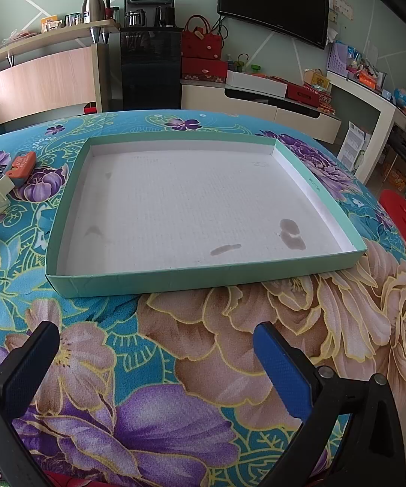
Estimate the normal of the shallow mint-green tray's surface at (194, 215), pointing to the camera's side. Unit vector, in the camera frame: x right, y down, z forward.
[0.15, -0.65, -0.75]
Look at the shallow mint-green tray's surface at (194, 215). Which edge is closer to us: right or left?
The left edge.
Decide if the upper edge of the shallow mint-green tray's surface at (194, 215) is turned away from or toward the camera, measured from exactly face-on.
Away from the camera.
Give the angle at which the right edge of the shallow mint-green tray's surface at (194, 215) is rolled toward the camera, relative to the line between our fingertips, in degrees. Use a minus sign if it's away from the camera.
1
